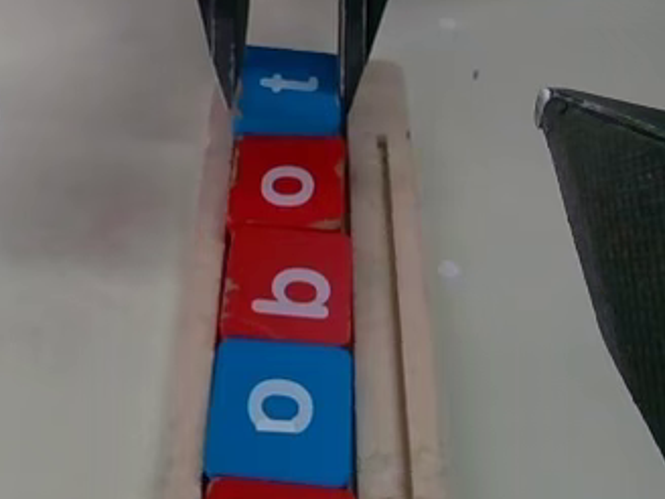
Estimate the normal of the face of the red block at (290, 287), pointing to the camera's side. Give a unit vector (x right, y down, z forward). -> [0.01, -0.51, -0.86]
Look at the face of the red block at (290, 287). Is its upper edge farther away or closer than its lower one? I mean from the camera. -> Farther away.
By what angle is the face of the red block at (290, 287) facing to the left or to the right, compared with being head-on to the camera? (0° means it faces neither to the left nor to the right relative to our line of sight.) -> 2 deg to the left.
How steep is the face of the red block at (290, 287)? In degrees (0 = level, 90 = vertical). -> 3 deg.
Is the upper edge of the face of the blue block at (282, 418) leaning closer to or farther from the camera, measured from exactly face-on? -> Farther from the camera.
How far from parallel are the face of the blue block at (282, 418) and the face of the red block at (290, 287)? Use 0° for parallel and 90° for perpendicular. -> 2 deg.
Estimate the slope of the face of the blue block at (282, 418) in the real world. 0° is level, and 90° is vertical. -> 3 deg.
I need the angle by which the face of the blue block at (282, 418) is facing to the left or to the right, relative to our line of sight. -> 2 deg to the left.
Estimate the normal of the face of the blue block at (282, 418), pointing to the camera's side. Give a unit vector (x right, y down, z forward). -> [0.01, -0.53, -0.85]
